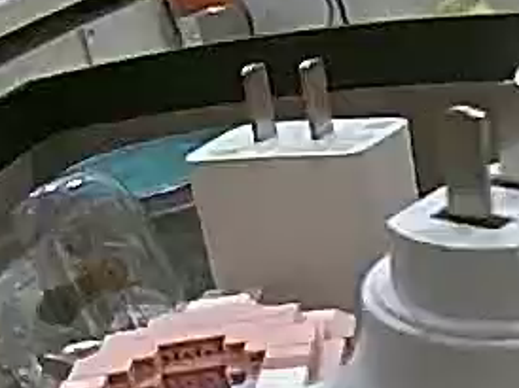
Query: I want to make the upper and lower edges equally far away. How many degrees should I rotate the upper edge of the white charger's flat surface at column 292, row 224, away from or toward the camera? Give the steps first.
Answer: Normal (right, down, forward): [-0.46, 0.12, -0.88]
Result: Turn it away from the camera by 9 degrees
